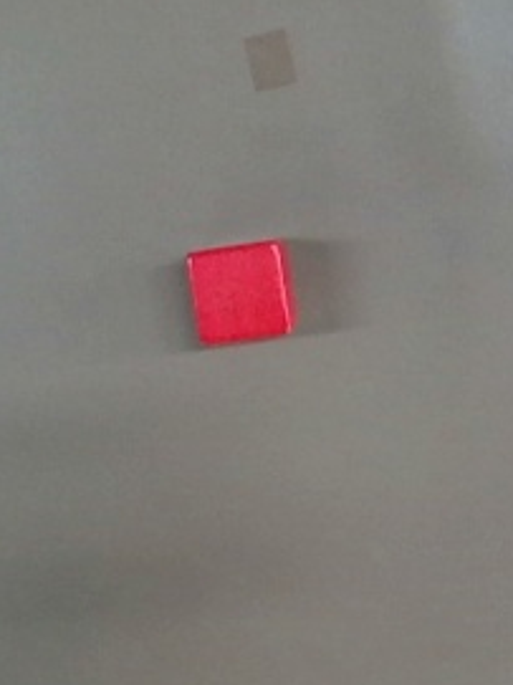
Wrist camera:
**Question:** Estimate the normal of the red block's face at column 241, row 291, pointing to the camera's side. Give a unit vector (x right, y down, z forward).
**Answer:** (-0.11, 0.14, -0.98)

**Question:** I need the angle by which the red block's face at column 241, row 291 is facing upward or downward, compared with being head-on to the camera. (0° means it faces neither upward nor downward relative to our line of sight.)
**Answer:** 5° down

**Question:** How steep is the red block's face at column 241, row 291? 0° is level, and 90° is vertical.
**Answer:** 1°

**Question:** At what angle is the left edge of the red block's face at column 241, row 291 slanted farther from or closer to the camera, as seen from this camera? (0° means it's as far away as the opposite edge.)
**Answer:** 7° farther

